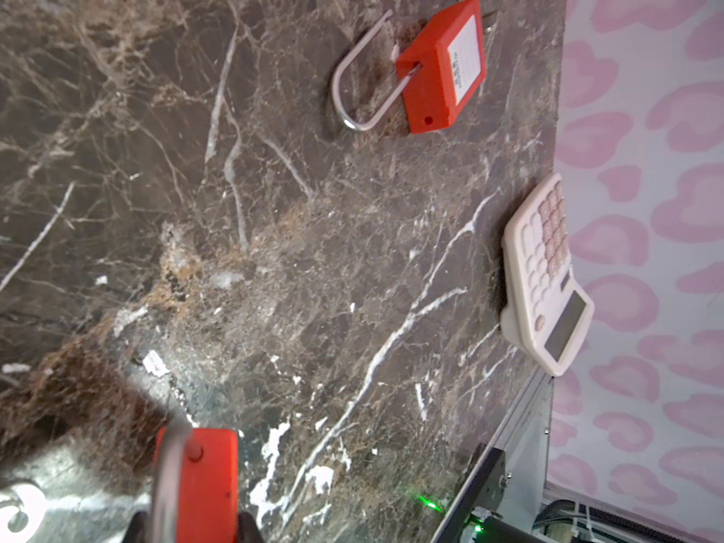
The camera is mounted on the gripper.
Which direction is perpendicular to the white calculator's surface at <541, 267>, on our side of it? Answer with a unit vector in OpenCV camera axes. [0.82, -0.04, -0.57]
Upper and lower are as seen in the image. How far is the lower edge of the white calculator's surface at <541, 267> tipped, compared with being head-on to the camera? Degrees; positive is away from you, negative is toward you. -4
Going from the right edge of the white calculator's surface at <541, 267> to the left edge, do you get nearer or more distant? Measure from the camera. Nearer.
